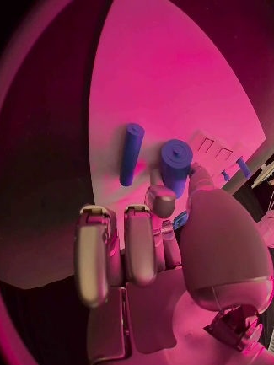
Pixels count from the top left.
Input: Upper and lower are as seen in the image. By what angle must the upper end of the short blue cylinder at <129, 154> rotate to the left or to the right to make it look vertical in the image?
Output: Turn it 12 degrees left.
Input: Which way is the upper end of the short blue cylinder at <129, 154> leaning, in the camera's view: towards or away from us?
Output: Towards.
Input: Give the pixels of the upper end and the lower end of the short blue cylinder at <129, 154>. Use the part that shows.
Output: <137, 124> and <124, 185>
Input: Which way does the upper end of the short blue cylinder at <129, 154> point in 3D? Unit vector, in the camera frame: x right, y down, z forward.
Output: (0.21, -0.65, -0.73)
